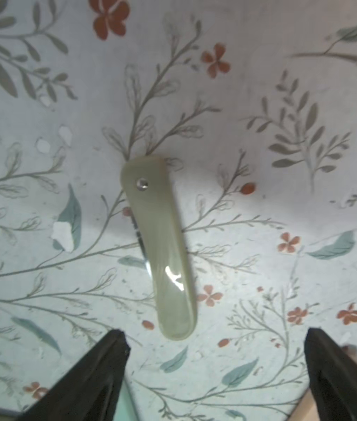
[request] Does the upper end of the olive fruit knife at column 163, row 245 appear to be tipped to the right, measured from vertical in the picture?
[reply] no
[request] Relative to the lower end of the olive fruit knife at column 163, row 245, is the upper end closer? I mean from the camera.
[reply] yes
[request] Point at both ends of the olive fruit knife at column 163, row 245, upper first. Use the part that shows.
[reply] column 144, row 156 and column 182, row 340
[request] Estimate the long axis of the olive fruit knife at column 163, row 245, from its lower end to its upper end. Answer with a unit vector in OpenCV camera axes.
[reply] [-0.17, -0.93, -0.32]
